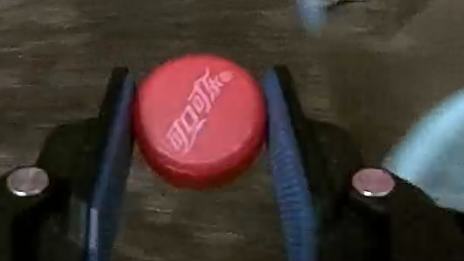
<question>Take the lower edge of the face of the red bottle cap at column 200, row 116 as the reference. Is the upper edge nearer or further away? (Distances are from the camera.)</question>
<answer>Further away</answer>
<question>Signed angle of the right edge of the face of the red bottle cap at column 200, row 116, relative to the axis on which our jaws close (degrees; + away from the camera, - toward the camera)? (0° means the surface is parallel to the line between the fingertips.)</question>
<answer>1</answer>
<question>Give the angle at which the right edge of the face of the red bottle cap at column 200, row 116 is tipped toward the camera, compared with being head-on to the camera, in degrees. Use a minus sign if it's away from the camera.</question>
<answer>-1</answer>
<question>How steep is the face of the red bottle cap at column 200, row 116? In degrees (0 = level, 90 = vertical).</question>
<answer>18°</answer>
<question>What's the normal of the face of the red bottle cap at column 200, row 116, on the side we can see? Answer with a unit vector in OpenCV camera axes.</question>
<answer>x=0.07, y=-0.31, z=-0.95</answer>
